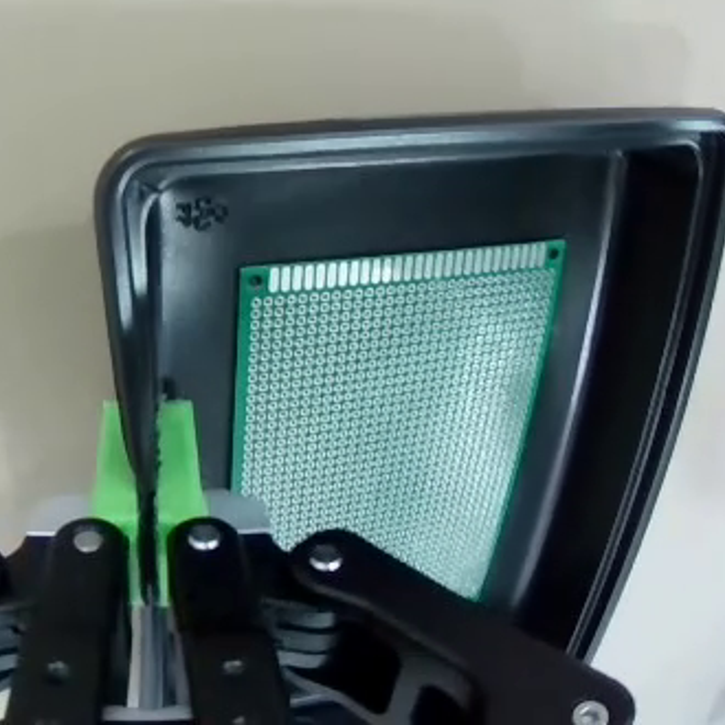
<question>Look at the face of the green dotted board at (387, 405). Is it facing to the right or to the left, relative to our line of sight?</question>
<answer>to the right</answer>
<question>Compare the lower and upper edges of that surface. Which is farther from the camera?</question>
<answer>the lower edge</answer>
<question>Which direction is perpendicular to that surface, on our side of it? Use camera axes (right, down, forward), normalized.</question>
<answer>(0.33, 0.48, -0.81)</answer>
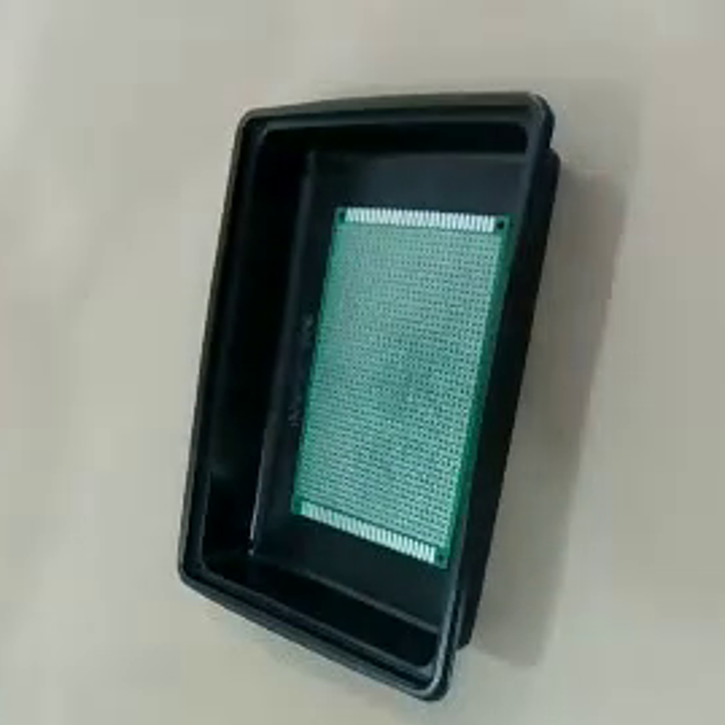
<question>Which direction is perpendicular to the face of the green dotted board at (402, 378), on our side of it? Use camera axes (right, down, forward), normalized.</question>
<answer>(-0.69, -0.07, -0.72)</answer>
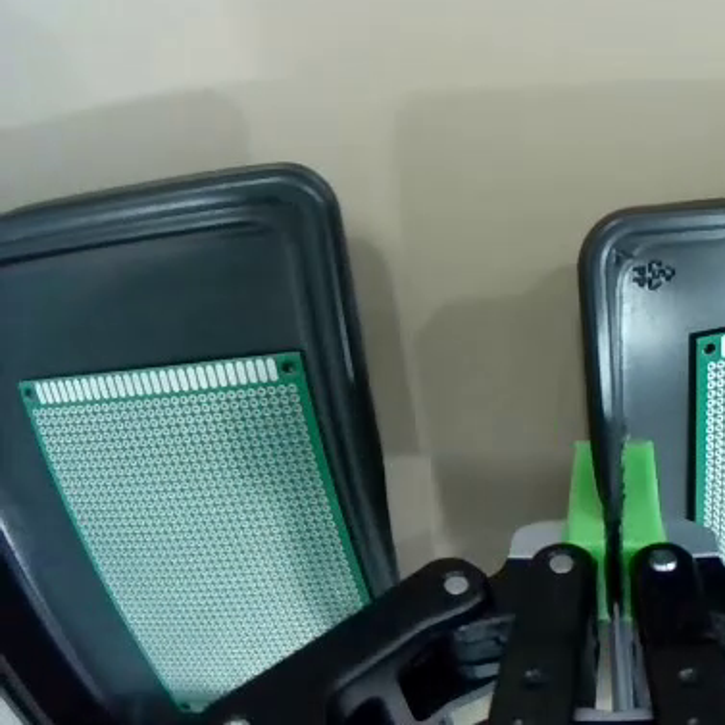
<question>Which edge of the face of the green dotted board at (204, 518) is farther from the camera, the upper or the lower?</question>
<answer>the lower edge</answer>
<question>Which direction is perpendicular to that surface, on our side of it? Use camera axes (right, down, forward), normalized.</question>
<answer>(-0.06, 0.42, -0.91)</answer>
